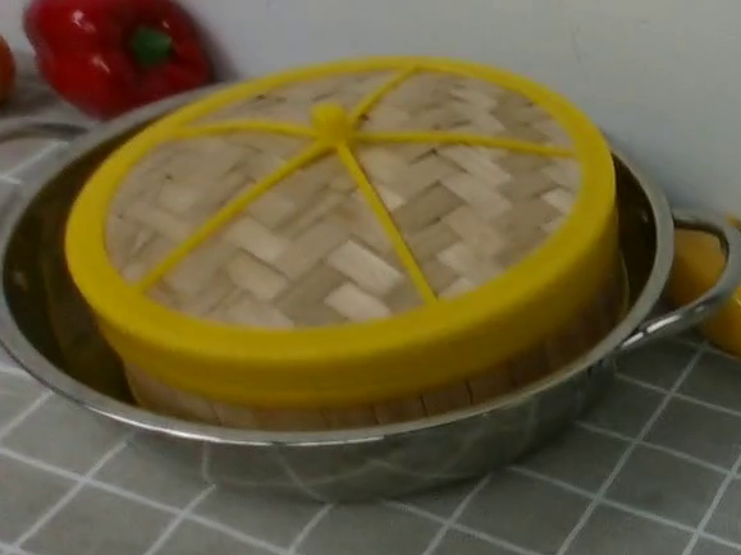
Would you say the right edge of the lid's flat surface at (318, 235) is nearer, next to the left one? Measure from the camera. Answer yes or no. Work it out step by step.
Normal (right, down, forward): x=-0.30, y=-0.72, z=-0.62
Result: yes
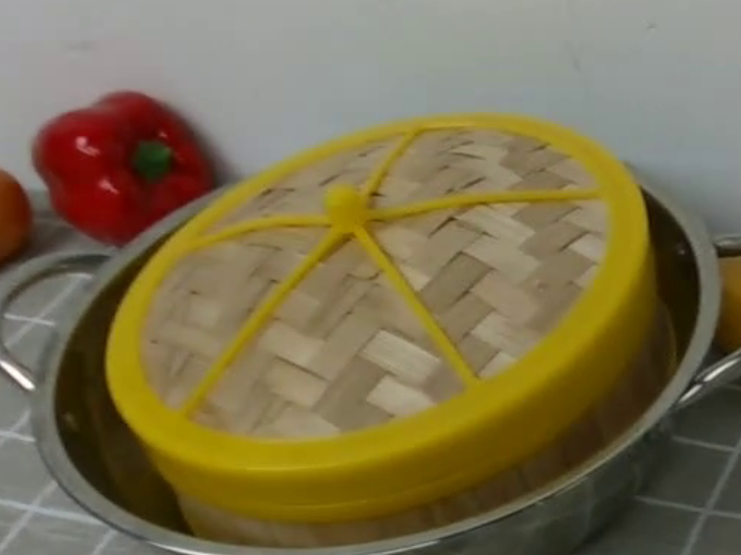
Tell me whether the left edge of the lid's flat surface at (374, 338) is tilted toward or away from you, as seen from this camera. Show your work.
Normal (right, down, forward): x=-0.39, y=-0.71, z=-0.58
Result: away from me
